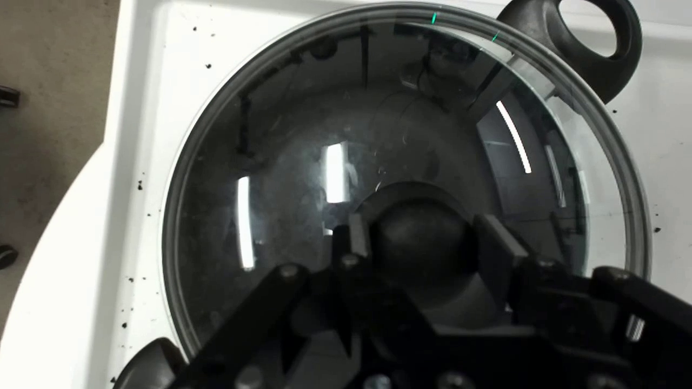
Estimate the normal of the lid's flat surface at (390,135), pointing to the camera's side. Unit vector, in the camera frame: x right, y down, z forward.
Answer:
(-0.02, -0.05, -1.00)
